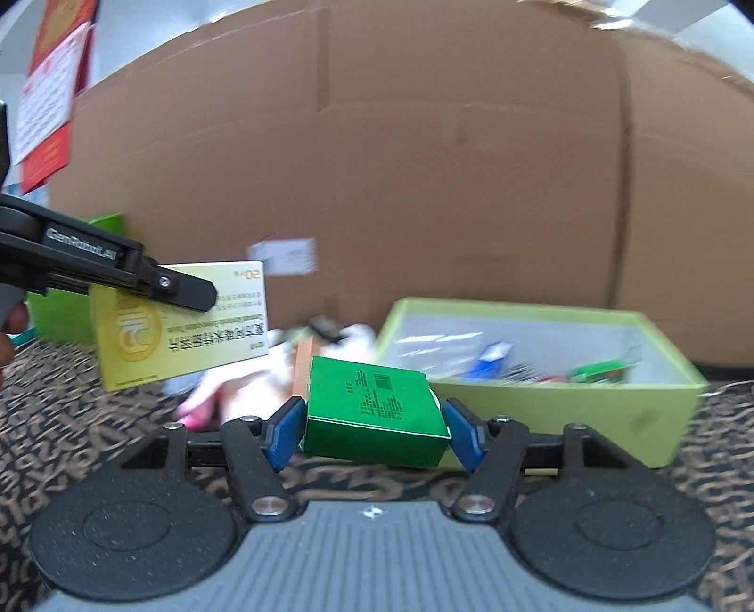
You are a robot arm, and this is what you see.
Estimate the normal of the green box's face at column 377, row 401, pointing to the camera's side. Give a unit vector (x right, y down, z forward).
[0.20, -0.91, -0.37]
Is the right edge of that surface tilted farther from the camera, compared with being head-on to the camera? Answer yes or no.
yes
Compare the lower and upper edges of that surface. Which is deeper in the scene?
upper
